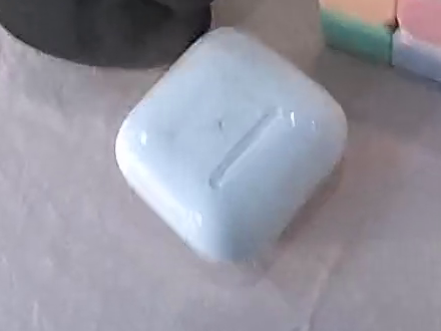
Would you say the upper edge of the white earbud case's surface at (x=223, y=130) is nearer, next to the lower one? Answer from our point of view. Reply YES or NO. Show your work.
Normal (right, down, forward): [-0.23, -0.32, -0.92]
Result: NO

